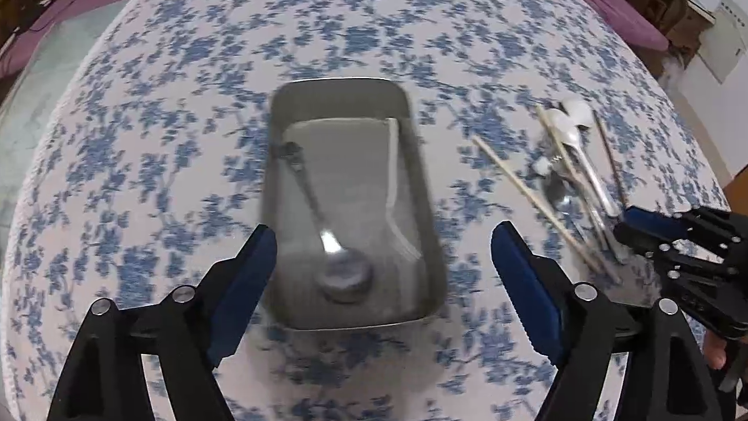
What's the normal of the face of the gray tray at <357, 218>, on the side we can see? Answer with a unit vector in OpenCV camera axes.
(0.08, -0.40, -0.91)

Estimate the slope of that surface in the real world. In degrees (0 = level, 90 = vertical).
1 degree

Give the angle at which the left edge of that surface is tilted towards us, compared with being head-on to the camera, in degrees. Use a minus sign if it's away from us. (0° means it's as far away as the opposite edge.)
2

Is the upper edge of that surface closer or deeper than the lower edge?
Deeper

